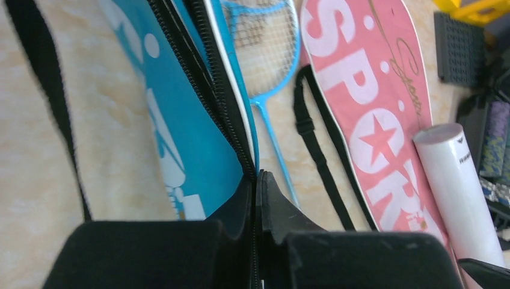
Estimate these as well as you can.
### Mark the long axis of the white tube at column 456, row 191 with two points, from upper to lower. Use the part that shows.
column 432, row 126 and column 485, row 267

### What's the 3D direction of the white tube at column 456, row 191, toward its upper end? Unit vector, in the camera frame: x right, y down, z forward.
[-0.48, -0.85, -0.21]

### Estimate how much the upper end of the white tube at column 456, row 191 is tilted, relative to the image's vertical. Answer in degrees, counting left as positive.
21

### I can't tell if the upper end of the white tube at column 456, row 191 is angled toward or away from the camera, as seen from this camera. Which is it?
toward the camera

